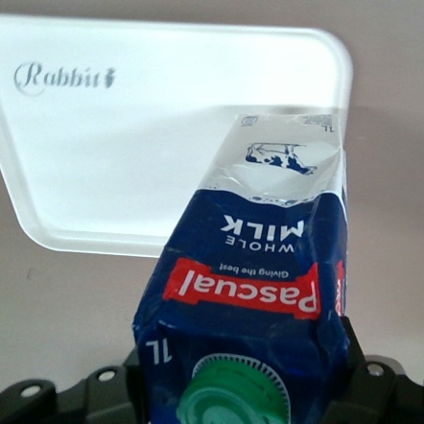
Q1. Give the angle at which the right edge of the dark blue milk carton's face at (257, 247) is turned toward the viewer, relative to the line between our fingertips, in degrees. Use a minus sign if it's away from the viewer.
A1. -1

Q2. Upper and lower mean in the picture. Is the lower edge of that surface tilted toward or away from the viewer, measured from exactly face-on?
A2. Toward.

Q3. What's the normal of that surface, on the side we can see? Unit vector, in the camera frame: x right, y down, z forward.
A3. [-0.08, -0.82, -0.56]

